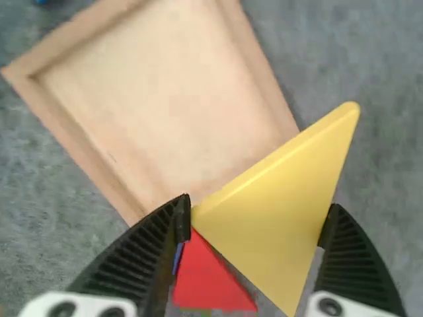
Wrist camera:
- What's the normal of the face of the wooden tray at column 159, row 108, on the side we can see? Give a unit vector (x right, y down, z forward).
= [0.05, 0.40, -0.91]
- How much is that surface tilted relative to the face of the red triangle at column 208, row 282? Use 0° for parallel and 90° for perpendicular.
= 1°.
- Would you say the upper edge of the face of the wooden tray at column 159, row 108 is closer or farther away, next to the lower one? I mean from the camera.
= Closer.
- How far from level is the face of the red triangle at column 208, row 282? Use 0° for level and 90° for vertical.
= 2°.
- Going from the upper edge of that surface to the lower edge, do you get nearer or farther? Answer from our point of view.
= Farther.
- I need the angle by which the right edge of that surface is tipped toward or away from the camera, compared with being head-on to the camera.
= 2° away.
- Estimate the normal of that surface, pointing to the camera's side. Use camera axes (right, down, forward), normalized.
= [0.03, 0.42, -0.91]
